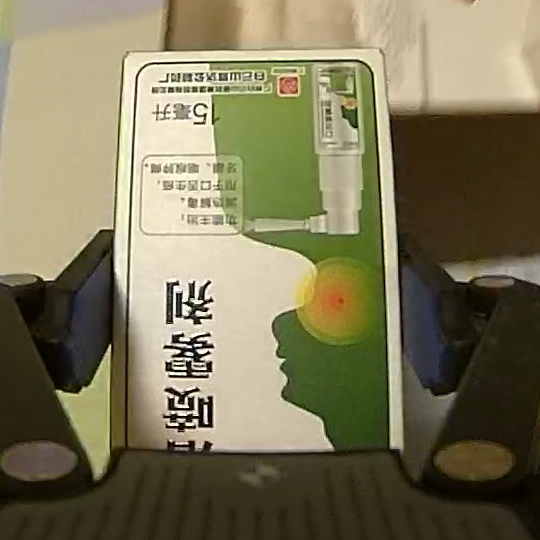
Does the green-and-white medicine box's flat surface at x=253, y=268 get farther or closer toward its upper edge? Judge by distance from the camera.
farther
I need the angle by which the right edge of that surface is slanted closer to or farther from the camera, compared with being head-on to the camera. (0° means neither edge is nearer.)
closer by 1°
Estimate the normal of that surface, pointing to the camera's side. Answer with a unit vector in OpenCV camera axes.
(0.00, -0.16, -0.99)
